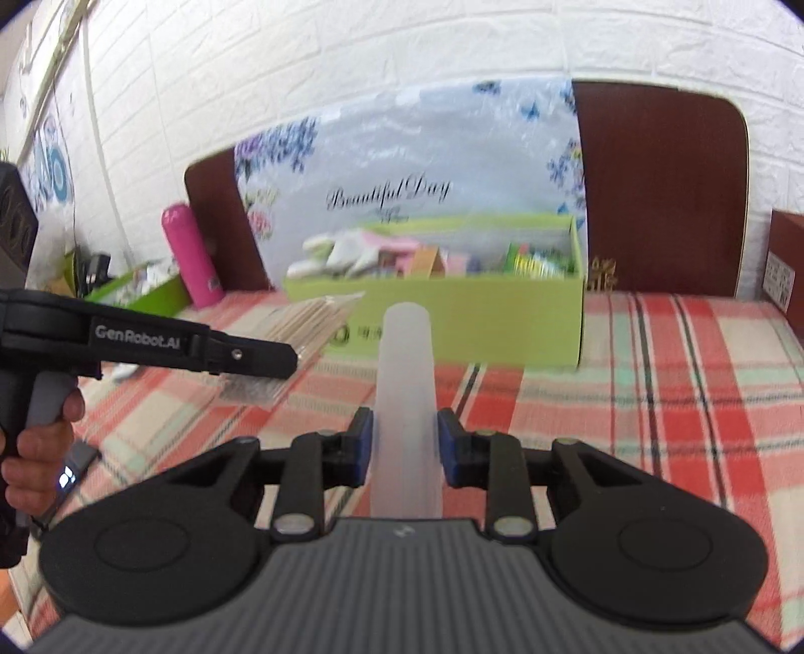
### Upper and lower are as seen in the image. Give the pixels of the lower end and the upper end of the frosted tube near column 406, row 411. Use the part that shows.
column 407, row 518 and column 406, row 303

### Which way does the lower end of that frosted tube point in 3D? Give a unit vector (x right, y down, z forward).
(-0.01, 0.62, -0.78)

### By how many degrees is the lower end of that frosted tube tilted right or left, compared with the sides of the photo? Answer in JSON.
{"direction": "none", "degrees": 0}

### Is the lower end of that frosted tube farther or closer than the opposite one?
Closer.

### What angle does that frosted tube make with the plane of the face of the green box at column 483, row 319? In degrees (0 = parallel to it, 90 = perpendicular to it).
70°.

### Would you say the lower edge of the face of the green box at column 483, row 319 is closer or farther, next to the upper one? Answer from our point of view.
Farther.

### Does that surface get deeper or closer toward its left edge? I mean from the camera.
Deeper.

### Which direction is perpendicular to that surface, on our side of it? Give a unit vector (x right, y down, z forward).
(-0.35, 0.56, -0.75)

